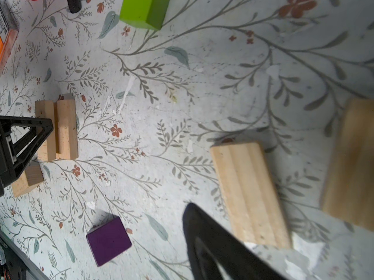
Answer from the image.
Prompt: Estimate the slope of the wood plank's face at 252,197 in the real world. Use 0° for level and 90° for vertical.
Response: 1°

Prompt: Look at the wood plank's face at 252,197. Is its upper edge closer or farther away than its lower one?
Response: closer

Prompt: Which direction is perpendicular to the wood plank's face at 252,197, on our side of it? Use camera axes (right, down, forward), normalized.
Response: (-0.31, 0.16, -0.94)

